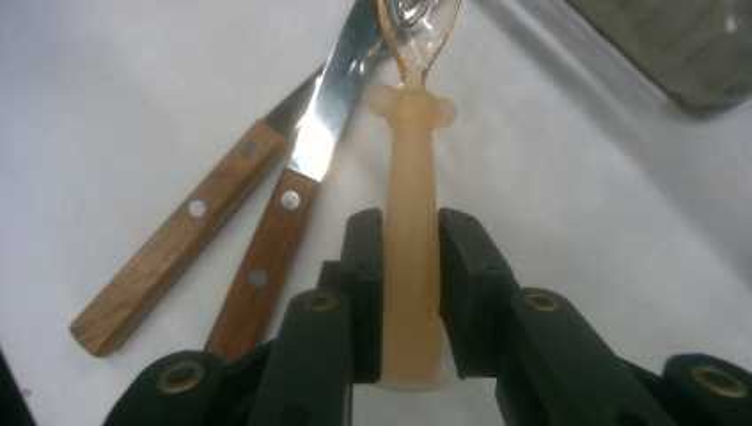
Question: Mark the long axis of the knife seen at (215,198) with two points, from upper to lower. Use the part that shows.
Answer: (323,73) and (84,350)

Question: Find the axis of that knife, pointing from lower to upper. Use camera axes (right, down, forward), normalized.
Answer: [0.64, -0.77, 0.07]

